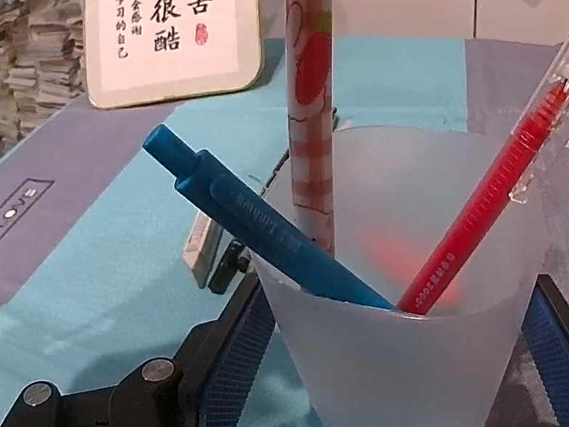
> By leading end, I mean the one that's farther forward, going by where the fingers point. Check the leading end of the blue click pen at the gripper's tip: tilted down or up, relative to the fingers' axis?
down
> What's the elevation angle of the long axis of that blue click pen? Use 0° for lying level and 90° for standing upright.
59 degrees
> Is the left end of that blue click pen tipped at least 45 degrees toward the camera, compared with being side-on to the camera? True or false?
false
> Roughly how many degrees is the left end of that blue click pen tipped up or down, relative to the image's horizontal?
up by 38 degrees
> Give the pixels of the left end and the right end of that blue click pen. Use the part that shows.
149,134 and 385,319
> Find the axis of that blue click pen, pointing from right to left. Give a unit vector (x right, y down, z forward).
[-0.66, -0.55, -0.51]
